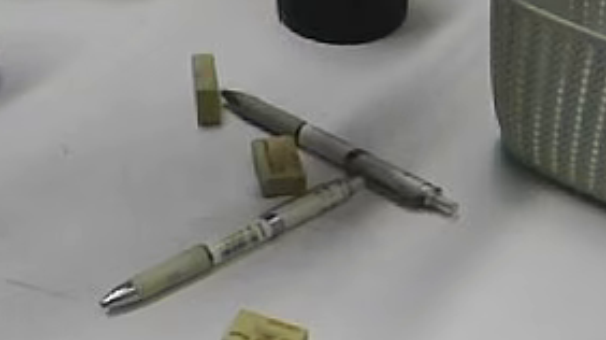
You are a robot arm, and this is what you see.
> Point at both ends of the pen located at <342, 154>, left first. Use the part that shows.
<222, 92> and <457, 212>
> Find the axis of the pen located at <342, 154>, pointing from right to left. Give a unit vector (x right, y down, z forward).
x=-0.77, y=-0.39, z=0.51
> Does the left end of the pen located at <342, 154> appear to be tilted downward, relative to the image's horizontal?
No
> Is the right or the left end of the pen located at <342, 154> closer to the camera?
Right
